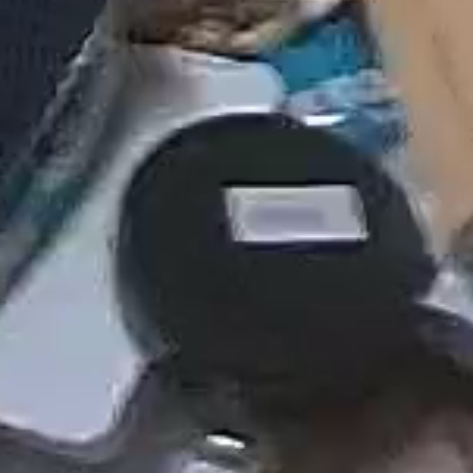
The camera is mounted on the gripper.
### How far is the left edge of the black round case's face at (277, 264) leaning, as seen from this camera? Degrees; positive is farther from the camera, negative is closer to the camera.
-6

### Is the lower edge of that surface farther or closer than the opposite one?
Closer

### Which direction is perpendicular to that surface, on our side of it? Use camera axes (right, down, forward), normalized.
(0.07, -0.48, -0.87)

